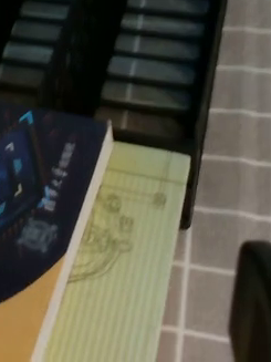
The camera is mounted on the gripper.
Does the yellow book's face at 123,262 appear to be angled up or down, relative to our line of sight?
Up

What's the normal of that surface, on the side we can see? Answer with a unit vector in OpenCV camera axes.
(0.02, -0.50, -0.86)

